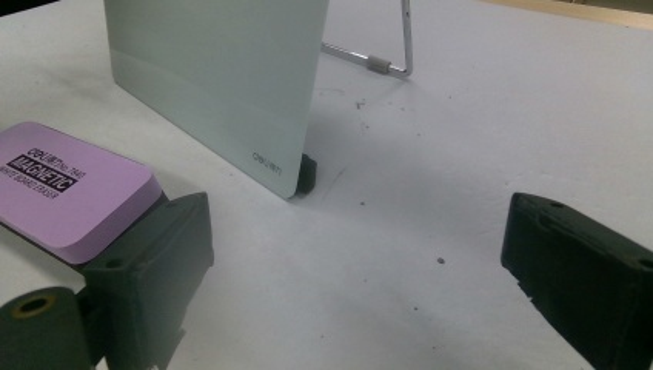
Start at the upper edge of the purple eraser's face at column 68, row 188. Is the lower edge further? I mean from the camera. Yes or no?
no
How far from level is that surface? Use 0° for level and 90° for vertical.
0°
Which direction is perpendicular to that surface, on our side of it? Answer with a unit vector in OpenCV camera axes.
(-0.05, -0.69, -0.72)
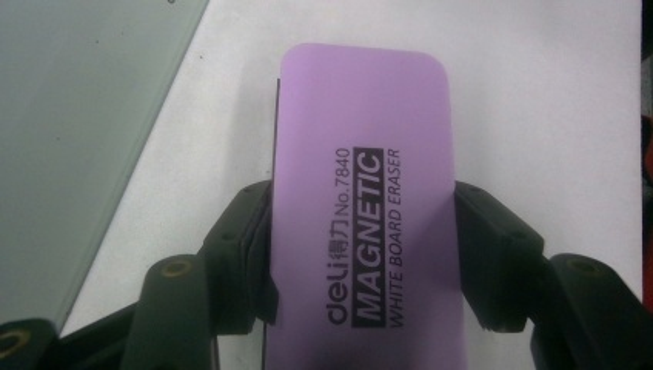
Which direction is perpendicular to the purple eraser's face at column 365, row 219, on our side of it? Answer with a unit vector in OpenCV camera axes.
(0.11, -0.20, -0.97)
